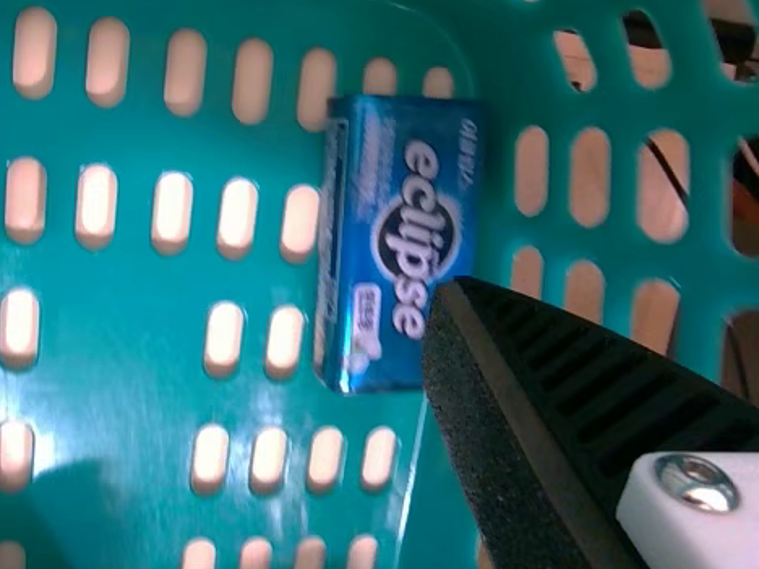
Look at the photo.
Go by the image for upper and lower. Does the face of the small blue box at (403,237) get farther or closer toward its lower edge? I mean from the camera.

Farther.

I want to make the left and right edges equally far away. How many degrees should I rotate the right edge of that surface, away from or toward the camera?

Turn it toward the camera by 24 deg.

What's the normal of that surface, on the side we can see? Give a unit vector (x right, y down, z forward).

x=0.37, y=0.22, z=-0.91

